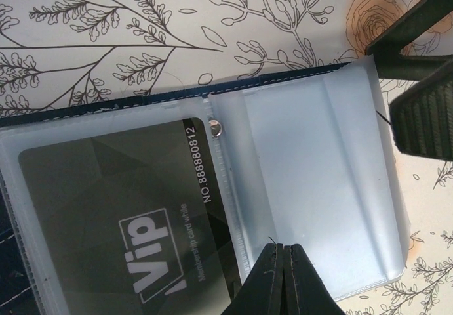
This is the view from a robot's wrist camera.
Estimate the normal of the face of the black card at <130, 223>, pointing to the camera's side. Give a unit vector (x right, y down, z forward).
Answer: [0.17, 0.05, -0.98]
